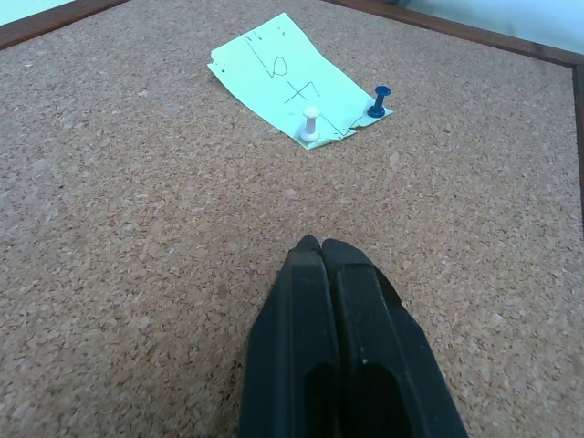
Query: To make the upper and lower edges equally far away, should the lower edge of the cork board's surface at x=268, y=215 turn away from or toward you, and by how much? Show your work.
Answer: Normal (right, down, forward): (0.09, -0.64, -0.76)
Result: Turn it 41 deg away from me.
